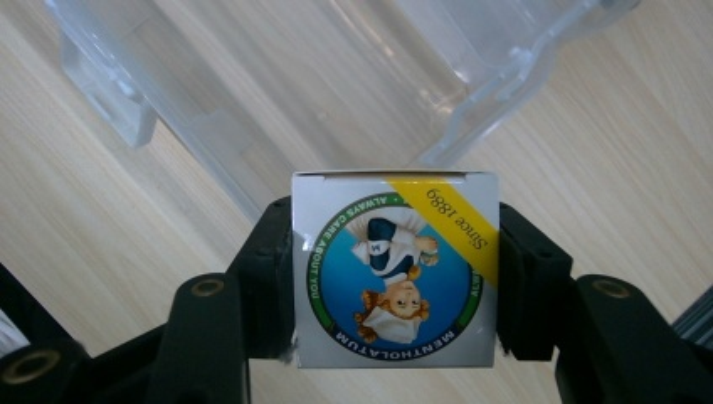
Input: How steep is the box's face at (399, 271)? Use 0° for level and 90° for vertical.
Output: 6°
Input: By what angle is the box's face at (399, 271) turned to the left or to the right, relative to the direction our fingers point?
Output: Left by 1°
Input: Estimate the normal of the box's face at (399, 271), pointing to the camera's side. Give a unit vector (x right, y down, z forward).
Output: [0.00, 0.04, -1.00]
